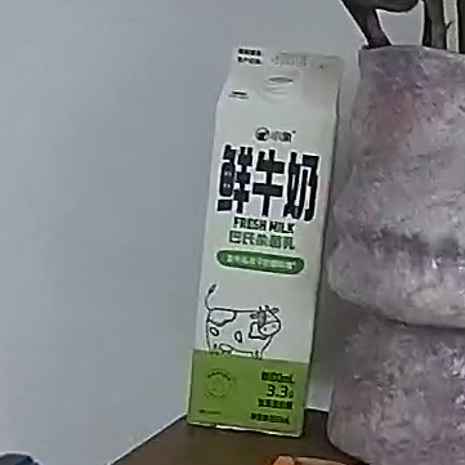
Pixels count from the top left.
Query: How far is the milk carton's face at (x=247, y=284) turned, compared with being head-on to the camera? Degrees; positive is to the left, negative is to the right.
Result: 7
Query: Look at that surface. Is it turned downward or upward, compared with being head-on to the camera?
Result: Downward
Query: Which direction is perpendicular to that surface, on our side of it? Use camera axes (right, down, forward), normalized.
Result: x=-0.13, y=0.11, z=-0.98
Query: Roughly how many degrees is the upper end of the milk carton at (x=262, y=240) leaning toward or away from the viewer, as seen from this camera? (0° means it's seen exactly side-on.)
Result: Toward the viewer by 7 deg
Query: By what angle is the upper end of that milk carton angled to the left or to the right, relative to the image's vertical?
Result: To the right by 5 deg
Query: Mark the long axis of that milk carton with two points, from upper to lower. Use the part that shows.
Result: (x=281, y=51) and (x=245, y=430)
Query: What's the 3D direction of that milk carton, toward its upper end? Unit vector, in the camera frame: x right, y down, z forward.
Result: x=0.09, y=-0.99, z=-0.11
